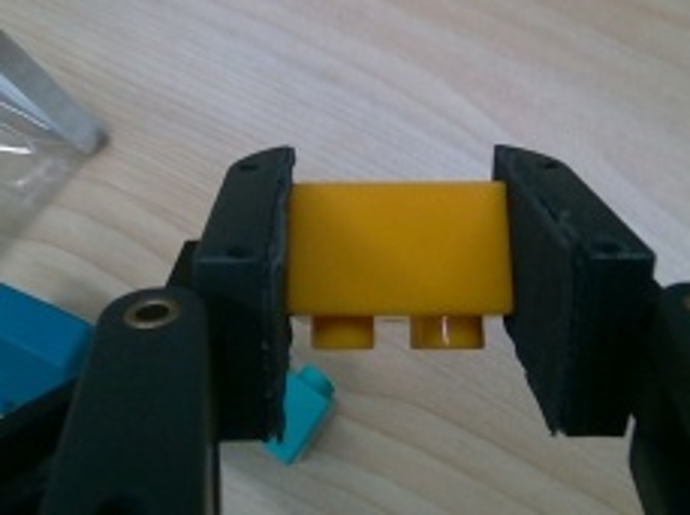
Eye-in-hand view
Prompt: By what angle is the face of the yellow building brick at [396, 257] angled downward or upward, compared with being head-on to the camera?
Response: up by 9 degrees

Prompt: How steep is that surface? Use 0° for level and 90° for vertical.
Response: 7 degrees

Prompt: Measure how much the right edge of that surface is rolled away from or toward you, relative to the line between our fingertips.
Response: away by 1 degree

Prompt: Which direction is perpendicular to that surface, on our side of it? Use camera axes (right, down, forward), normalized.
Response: (0.04, -0.16, -0.99)

